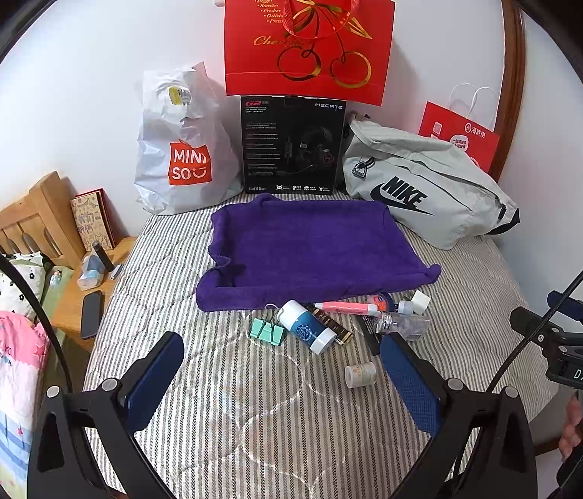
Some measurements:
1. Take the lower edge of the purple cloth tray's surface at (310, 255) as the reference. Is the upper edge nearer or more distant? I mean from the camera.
More distant
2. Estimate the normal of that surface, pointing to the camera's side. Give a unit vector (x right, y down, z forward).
x=0.05, y=-0.70, z=-0.71
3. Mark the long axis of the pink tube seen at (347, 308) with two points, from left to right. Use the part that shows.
(314, 305) and (381, 310)
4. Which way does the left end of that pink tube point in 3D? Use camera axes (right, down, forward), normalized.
x=-0.95, y=-0.02, z=0.32
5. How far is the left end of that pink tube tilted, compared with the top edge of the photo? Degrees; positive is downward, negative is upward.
-4
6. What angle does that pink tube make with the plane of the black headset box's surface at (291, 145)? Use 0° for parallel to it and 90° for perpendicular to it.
17°
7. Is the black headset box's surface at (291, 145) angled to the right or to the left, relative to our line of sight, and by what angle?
Right by 4°
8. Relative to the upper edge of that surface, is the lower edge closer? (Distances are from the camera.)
No
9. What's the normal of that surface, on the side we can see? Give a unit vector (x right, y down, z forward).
x=0.06, y=0.71, z=-0.71
